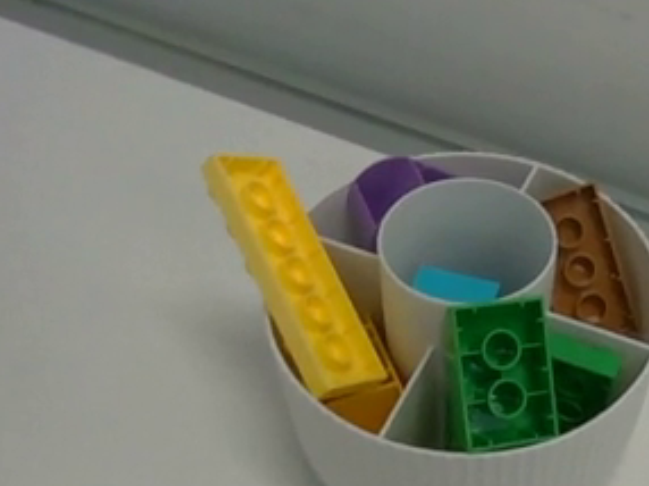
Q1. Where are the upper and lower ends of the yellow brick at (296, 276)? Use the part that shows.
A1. (233, 147) and (355, 396)

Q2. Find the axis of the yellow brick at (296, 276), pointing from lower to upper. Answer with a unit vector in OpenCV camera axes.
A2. x=-0.40, y=-0.83, z=0.40

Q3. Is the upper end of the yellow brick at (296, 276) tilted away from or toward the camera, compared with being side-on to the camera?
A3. away

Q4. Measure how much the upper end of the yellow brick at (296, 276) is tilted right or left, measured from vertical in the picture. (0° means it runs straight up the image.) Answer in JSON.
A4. {"direction": "left", "degrees": 26}

